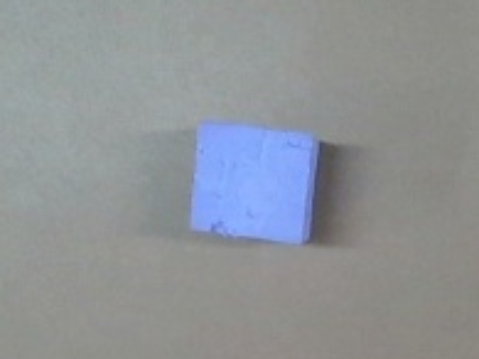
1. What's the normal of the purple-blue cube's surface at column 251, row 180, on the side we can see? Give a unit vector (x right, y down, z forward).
x=-0.04, y=0.00, z=-1.00
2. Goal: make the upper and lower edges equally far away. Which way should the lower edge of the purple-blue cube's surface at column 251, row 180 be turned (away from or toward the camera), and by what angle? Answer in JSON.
{"turn": "none", "degrees": 0}
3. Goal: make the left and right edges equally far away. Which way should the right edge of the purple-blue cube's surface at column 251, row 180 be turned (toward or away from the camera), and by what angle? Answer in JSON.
{"turn": "away", "degrees": 2}
